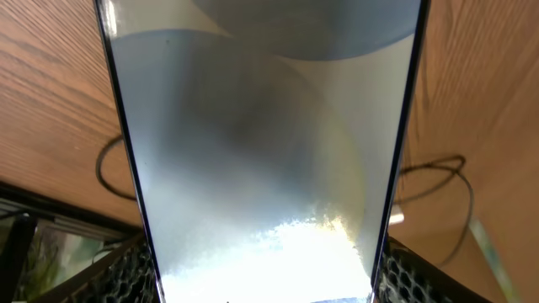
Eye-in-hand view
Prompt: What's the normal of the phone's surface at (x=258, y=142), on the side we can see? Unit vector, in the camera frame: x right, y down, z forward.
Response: x=0.00, y=0.37, z=-0.93

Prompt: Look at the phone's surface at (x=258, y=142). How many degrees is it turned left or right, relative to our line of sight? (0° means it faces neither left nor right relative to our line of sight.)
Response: left by 2 degrees

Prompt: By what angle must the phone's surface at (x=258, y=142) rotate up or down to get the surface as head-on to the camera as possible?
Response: turn it up by 20 degrees

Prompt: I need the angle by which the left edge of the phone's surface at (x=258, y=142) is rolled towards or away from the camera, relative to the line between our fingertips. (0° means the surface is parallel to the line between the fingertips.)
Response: 0 degrees

